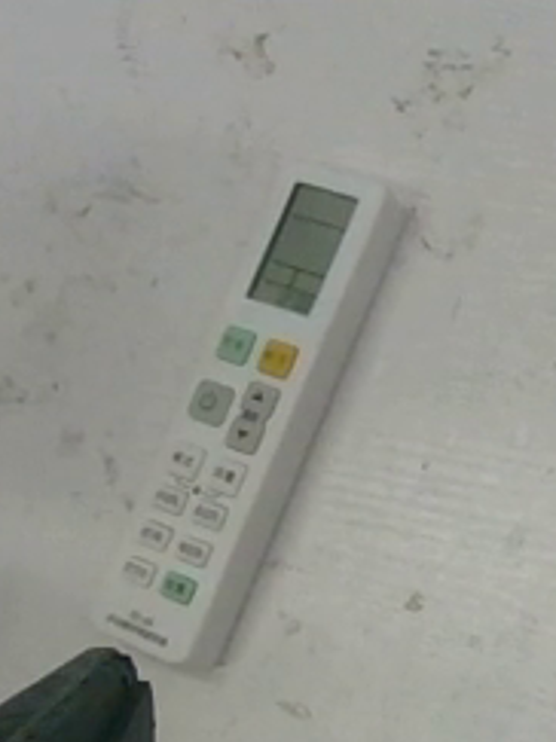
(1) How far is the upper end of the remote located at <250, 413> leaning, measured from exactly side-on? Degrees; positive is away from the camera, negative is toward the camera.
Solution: 7
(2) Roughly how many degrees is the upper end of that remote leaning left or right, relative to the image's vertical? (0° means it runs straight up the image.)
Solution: 24° right
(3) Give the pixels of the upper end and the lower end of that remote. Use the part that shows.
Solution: <358, 173> and <143, 652>
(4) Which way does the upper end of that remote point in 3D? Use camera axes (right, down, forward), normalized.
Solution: (0.41, -0.90, 0.15)
